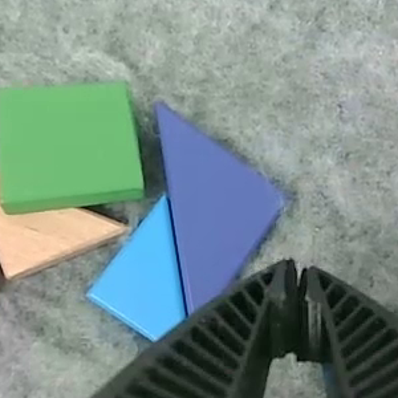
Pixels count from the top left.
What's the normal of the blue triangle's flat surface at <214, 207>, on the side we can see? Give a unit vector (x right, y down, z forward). (-0.04, -0.23, -0.97)
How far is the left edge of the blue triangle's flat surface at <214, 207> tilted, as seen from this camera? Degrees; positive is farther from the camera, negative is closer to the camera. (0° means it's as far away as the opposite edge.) 1
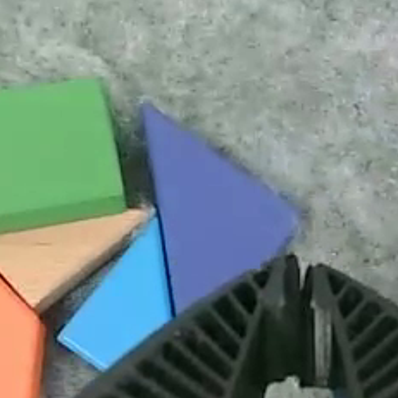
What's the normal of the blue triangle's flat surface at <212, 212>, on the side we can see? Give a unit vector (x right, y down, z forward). (0.04, -0.31, -0.95)
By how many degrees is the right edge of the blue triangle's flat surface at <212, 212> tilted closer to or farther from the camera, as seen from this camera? farther from the camera by 3 degrees
